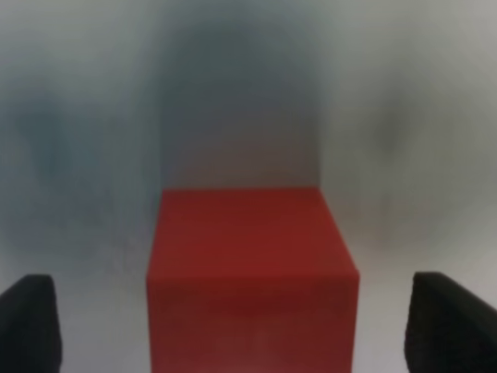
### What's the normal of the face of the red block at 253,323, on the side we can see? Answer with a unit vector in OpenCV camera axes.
x=0.04, y=0.38, z=-0.92

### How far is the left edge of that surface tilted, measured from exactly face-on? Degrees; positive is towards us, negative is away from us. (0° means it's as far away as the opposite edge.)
3

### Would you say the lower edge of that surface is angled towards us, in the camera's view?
No

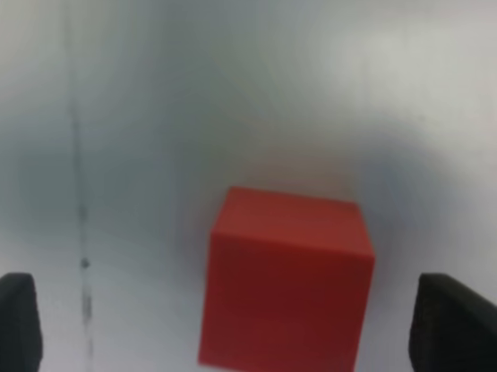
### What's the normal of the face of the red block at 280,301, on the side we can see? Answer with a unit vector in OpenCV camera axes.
x=-0.19, y=0.30, z=-0.94

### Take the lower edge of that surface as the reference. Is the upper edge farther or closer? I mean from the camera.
Closer

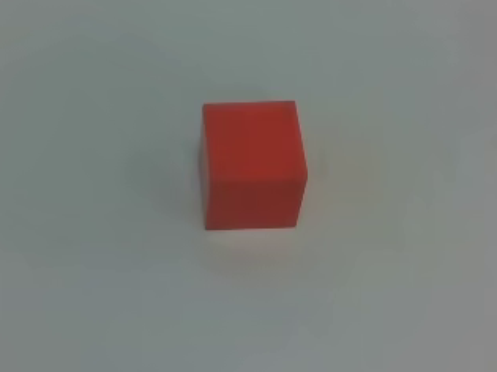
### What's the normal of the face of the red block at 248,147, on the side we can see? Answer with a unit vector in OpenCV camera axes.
x=0.06, y=-0.52, z=-0.85

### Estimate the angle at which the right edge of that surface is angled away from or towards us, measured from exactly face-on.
4 degrees away

